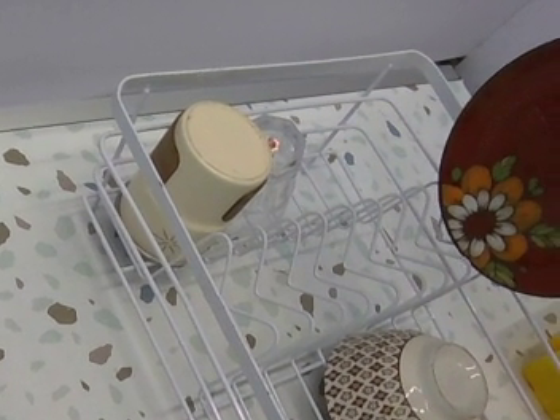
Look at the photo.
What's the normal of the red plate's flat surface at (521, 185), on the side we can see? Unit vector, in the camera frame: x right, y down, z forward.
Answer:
(-0.63, 0.07, -0.77)
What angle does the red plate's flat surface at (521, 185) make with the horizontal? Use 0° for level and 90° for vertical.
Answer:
86°
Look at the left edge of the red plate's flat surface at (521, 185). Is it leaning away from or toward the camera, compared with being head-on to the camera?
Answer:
away
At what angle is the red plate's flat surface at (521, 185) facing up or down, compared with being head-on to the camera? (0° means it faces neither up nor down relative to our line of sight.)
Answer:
down by 3°
